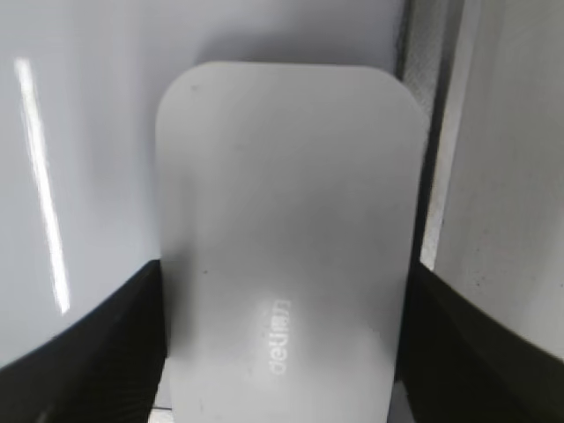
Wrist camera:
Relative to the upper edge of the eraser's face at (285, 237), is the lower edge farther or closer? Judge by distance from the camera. Farther.
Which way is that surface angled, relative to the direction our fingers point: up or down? Up.
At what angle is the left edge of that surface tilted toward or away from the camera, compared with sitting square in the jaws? 4 degrees away from the camera.
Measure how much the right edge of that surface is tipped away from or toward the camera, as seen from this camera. 2 degrees toward the camera.
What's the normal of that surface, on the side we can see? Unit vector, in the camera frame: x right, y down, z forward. (-0.04, 0.27, -0.96)
